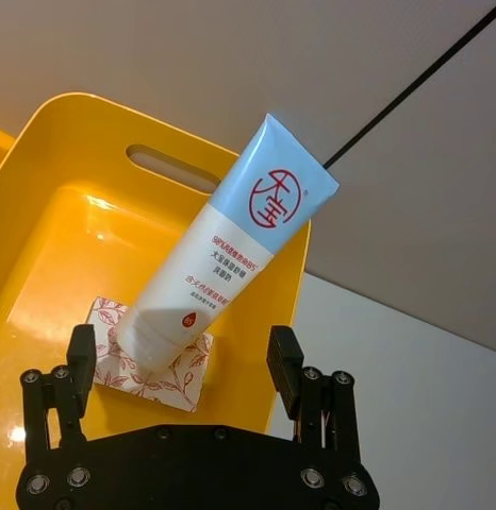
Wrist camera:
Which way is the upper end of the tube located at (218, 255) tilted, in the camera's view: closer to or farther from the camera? Closer
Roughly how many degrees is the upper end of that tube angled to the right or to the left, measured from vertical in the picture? 40° right
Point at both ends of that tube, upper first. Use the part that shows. (309, 145) and (132, 360)
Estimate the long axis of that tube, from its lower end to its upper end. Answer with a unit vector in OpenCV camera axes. (0.59, -0.69, -0.42)
